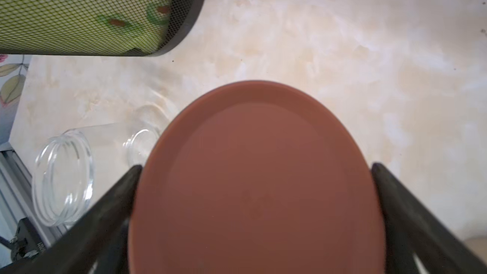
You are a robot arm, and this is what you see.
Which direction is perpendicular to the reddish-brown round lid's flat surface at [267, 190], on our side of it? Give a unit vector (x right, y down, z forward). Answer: (0.00, -0.13, -0.99)
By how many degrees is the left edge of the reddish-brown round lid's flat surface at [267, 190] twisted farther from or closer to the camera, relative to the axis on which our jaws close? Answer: 2 degrees closer to the camera
